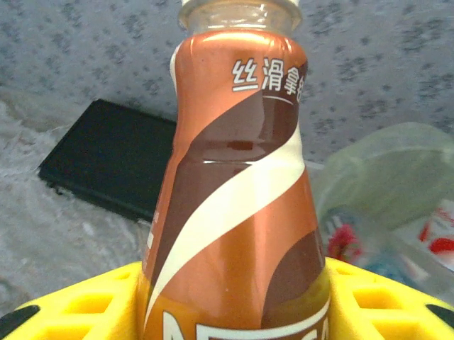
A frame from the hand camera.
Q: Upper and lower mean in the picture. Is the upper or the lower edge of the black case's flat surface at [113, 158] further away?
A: upper
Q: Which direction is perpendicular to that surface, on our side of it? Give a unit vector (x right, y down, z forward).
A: x=0.00, y=-0.49, z=-0.87
